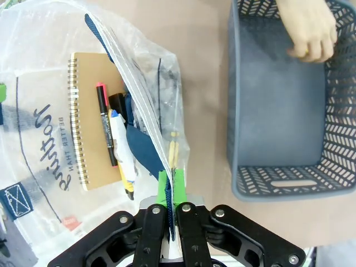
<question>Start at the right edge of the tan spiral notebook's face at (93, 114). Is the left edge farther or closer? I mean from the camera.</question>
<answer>Closer.</answer>
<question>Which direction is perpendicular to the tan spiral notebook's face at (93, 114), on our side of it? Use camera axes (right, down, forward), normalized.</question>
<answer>[0.67, 0.04, -0.74]</answer>
